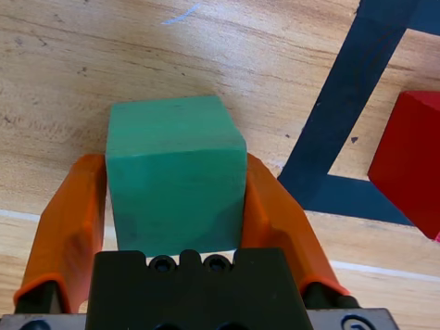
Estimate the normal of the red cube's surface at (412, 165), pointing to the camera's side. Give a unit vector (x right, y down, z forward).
x=-0.97, y=-0.04, z=-0.24
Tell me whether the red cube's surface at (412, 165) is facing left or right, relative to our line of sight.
Left.
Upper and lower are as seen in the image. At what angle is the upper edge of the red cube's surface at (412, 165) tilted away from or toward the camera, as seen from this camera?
3° away.
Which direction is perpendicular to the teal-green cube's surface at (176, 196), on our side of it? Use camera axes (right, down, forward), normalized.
x=0.22, y=0.52, z=-0.82
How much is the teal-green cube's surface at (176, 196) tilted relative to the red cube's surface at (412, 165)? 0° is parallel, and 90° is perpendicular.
88°.
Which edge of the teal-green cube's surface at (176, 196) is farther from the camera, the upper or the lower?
Lower.
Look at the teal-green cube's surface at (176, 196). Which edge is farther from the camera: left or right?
Right.
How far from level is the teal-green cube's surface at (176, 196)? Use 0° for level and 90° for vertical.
1°.
